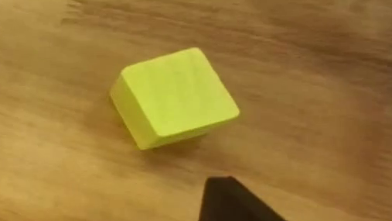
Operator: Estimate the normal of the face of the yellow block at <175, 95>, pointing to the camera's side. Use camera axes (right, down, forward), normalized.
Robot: x=0.25, y=-0.19, z=-0.95
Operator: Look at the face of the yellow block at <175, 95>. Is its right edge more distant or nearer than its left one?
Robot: More distant.
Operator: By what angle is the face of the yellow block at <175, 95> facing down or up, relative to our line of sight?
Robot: Up by 13 degrees.
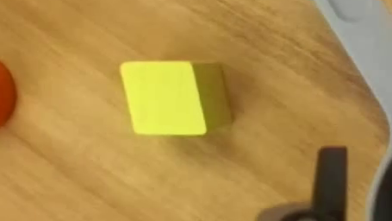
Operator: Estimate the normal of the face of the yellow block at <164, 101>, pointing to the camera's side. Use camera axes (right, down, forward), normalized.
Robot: x=-0.35, y=0.10, z=-0.93
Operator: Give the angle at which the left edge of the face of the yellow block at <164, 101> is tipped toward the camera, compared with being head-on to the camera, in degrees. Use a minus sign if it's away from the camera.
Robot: -23
